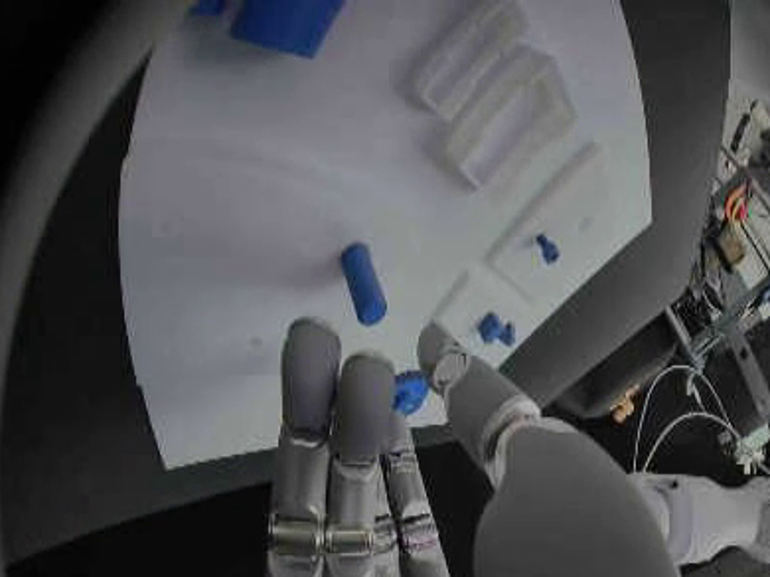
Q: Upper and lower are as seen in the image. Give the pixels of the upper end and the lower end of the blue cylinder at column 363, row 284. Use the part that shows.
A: column 351, row 245 and column 376, row 323
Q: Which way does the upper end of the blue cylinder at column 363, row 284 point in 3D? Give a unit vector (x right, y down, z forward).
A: [-0.31, -0.69, 0.65]
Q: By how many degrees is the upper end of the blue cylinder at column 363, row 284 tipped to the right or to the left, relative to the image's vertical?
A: To the left by 18 deg
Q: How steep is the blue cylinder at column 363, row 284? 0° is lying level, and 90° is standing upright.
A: 86 deg
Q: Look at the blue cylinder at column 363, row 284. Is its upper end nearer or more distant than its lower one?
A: More distant
